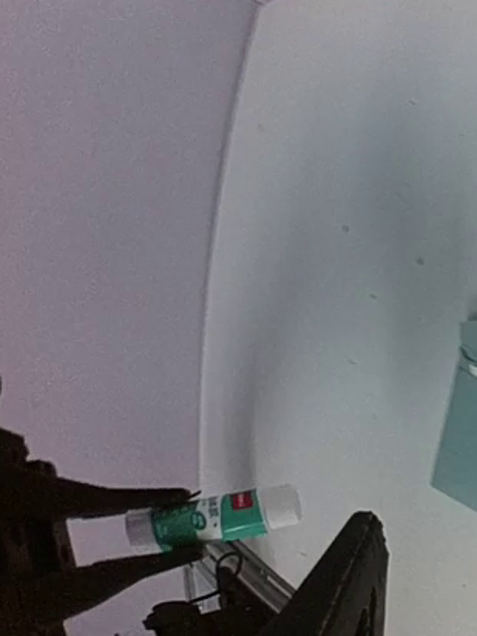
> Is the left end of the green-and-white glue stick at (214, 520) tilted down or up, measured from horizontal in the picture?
Down
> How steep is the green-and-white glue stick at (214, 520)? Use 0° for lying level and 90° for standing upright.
58°
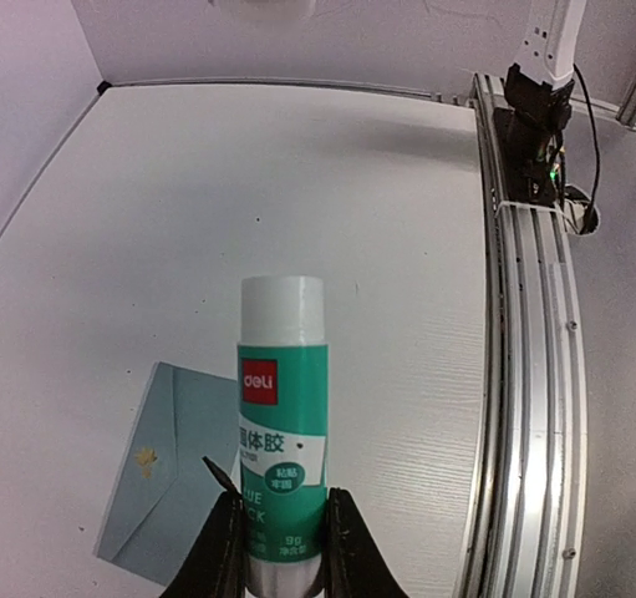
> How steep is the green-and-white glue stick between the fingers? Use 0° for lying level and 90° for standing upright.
26°
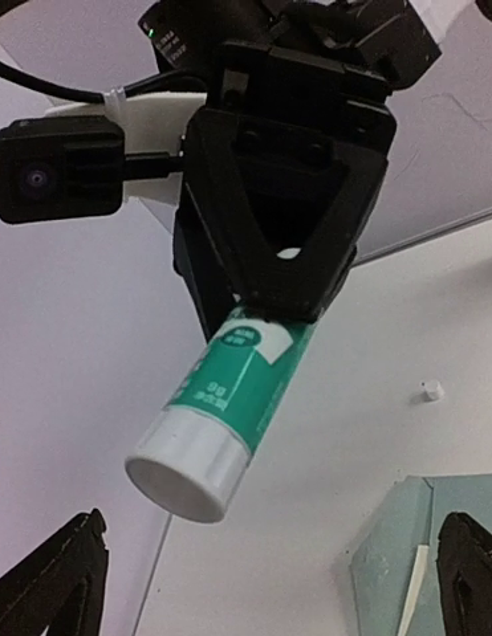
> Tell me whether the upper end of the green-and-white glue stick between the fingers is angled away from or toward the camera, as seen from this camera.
Away from the camera
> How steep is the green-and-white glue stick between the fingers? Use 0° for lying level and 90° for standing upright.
10°
